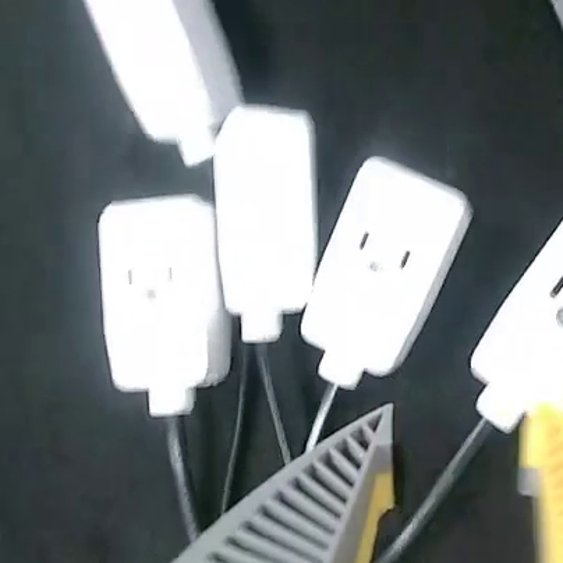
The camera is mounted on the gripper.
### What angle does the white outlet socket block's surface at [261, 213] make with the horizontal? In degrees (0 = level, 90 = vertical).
5 degrees

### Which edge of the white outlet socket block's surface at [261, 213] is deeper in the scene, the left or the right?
left

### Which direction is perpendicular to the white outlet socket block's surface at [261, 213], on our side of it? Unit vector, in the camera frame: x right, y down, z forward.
(-0.33, 0.00, -0.94)

